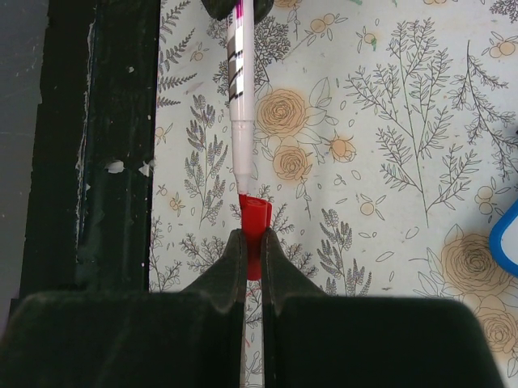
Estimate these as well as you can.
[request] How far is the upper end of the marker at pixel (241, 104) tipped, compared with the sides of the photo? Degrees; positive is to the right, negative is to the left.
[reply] 0
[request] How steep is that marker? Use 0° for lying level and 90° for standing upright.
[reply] 23 degrees
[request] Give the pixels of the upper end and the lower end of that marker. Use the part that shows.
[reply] (241, 0) and (242, 194)
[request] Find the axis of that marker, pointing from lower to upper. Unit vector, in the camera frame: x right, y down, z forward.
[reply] (0.01, -0.97, -0.25)
